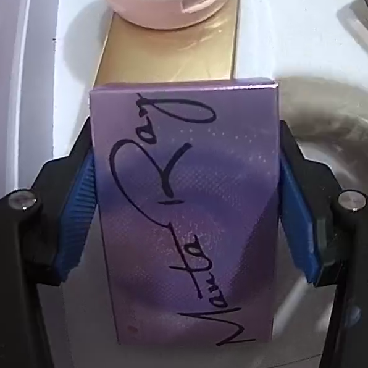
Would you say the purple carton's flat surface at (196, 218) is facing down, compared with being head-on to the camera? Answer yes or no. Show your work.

Normal (right, down, forward): x=-0.05, y=0.32, z=-0.95
Result: yes

